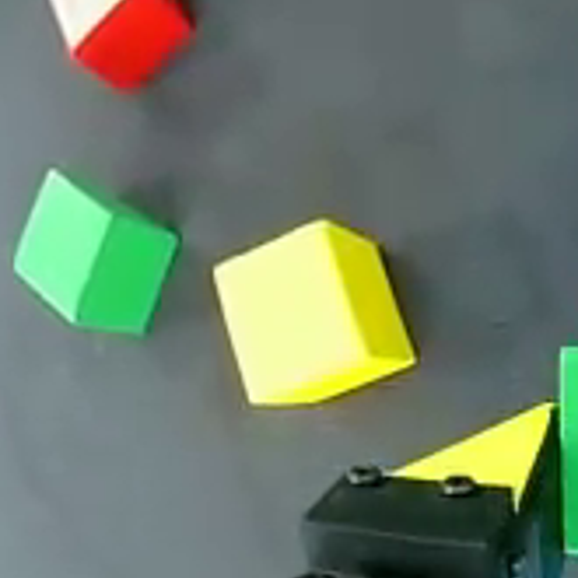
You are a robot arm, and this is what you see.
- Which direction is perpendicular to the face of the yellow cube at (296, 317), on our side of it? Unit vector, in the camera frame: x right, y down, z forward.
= [-0.49, -0.11, -0.86]
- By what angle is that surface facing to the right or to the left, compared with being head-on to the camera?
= 29° to the left.
